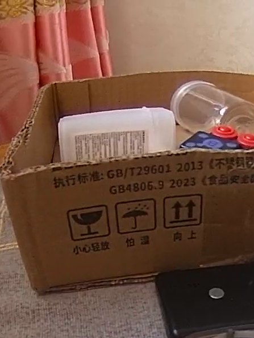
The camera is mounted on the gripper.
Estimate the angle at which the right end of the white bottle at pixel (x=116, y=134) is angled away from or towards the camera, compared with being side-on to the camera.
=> 4 deg away
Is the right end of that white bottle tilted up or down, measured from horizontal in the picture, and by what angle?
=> 7 deg up
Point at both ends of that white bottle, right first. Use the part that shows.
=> (x=175, y=128) and (x=58, y=143)
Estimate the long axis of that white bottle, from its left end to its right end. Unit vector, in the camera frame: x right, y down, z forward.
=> x=0.99, y=-0.12, z=0.07
